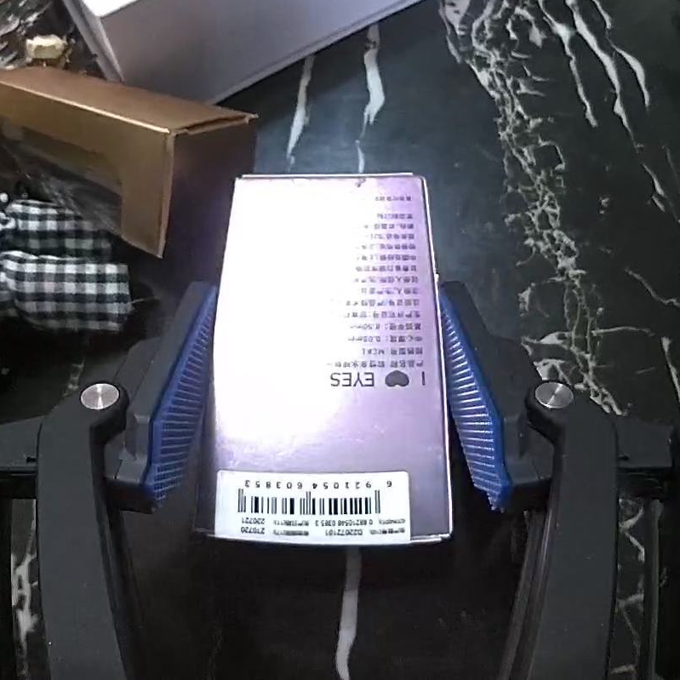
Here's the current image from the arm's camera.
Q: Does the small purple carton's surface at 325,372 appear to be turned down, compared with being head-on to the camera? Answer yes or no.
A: no
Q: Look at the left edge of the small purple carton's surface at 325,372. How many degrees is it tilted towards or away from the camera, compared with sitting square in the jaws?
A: 2 degrees away
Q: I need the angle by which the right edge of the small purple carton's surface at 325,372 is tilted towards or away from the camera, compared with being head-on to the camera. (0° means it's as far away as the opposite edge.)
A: 2 degrees towards
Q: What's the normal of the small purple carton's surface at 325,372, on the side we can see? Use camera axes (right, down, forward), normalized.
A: [-0.01, -0.34, -0.94]
